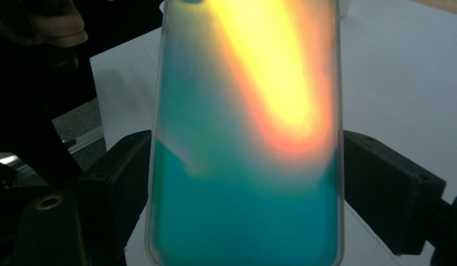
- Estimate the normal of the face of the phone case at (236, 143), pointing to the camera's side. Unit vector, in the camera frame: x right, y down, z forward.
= [0.04, -0.10, -0.99]
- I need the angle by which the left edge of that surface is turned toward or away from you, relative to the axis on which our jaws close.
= 0°.
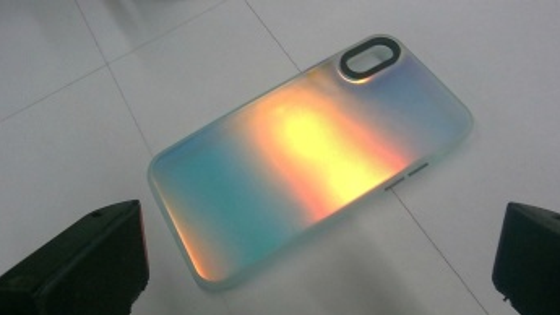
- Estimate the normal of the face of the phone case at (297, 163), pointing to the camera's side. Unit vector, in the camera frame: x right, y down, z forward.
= [-0.12, -0.39, -0.91]
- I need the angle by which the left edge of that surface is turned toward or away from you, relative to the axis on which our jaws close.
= 6° away from me.
